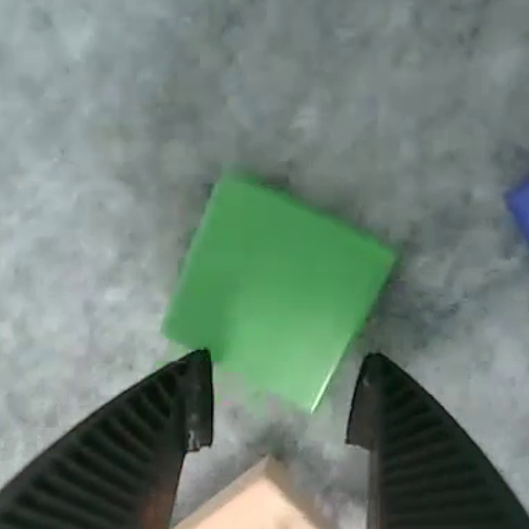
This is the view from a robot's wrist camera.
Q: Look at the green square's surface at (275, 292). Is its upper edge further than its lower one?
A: no
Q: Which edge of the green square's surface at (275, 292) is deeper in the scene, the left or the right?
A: the left edge
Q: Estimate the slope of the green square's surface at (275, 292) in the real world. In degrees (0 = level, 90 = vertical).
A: 2°
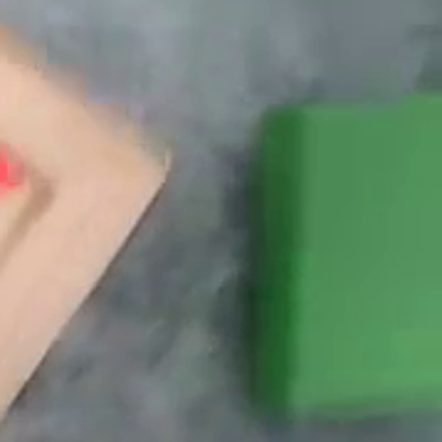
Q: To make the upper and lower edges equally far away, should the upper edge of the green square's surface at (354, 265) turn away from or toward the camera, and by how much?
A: turn it away from the camera by 3°
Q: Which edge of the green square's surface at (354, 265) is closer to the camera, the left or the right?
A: the left edge
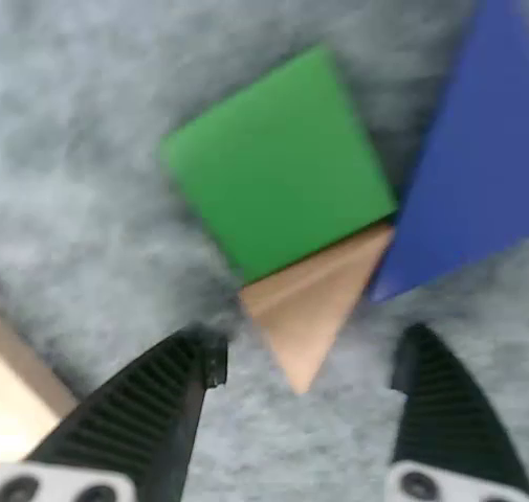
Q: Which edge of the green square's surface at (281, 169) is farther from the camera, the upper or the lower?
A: the lower edge
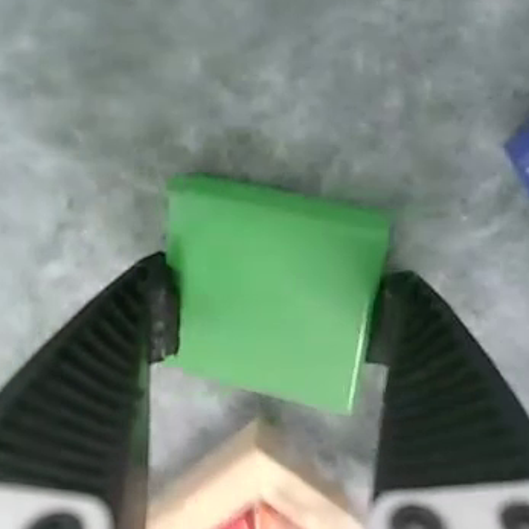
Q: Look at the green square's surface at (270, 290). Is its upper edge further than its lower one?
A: no
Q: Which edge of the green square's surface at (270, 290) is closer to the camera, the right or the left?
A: the right edge
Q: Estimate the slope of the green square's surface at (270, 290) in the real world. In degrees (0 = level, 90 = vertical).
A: 6°
